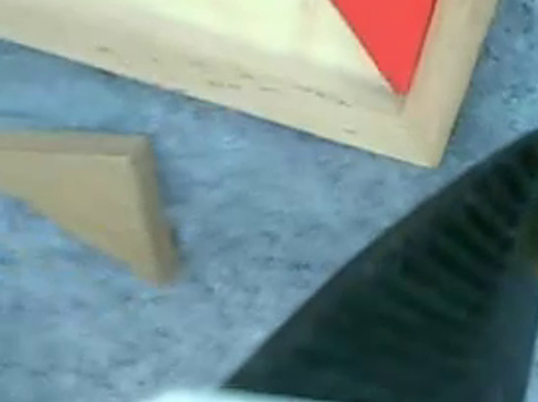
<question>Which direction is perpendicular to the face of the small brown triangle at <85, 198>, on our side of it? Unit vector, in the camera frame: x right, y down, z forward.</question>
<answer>(-0.22, 0.65, -0.73)</answer>
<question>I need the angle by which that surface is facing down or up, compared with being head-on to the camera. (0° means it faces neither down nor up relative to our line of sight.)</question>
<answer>43° down</answer>
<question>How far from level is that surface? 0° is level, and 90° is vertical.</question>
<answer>7°</answer>
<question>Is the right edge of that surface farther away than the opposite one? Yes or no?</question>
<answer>no</answer>
